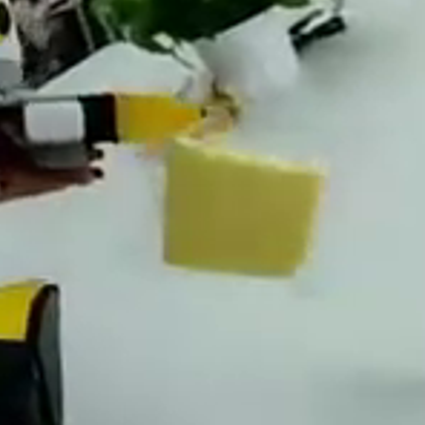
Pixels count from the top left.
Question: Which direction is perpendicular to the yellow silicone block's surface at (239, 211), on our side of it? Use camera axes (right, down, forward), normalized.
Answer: [-0.10, 0.20, -0.98]

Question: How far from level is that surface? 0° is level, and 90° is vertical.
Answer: 71 deg

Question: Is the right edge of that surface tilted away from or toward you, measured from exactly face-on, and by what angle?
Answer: toward me by 3 deg

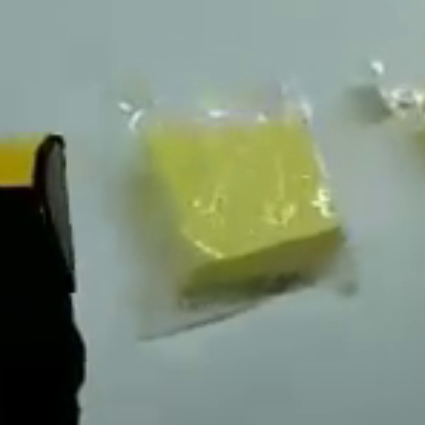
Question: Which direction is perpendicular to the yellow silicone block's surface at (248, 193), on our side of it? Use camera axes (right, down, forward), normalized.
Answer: [0.30, -0.45, -0.84]

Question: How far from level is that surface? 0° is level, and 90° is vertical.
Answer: 2 deg

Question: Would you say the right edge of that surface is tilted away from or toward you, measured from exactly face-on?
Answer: away from me

